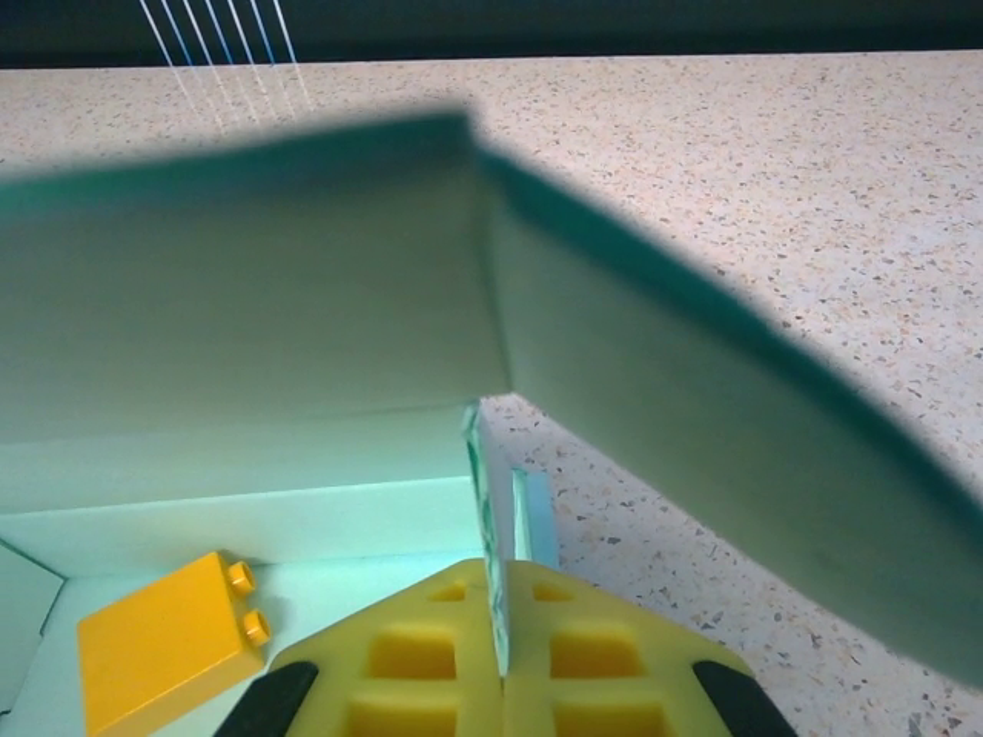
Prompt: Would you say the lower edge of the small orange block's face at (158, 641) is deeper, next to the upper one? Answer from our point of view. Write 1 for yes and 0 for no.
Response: 0

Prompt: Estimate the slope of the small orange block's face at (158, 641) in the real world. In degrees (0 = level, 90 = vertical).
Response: 7 degrees

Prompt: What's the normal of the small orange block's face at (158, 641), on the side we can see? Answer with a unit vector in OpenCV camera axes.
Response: [0.00, -0.60, -0.80]

